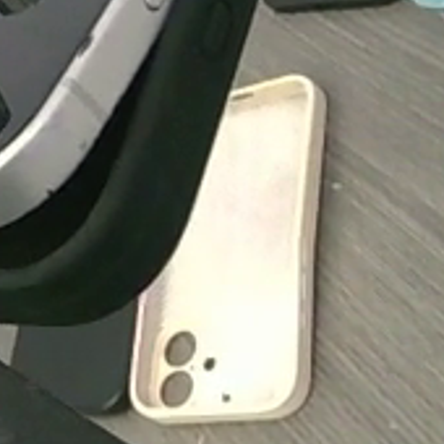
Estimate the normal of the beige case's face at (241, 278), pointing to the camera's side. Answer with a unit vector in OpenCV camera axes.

[-0.60, -0.41, -0.69]

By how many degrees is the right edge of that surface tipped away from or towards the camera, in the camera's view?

39° towards the camera.

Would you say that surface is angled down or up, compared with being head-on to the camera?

Up.

